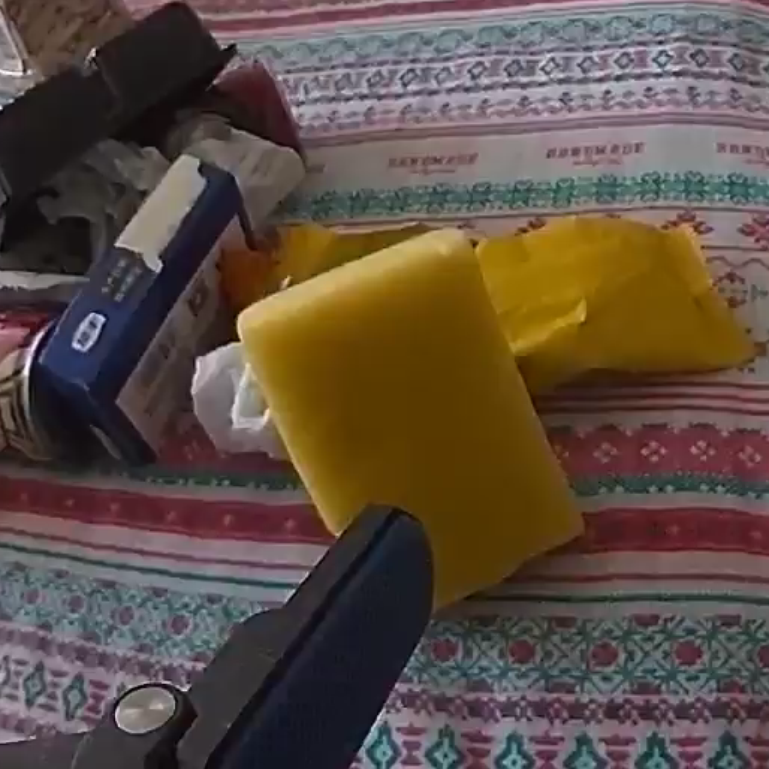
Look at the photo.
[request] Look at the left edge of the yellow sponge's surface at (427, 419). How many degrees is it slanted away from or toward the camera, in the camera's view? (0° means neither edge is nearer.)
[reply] Toward the camera by 9°.
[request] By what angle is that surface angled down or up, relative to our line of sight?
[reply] Down by 18°.
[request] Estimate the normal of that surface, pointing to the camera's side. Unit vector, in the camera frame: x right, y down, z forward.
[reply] x=0.11, y=0.27, z=-0.96
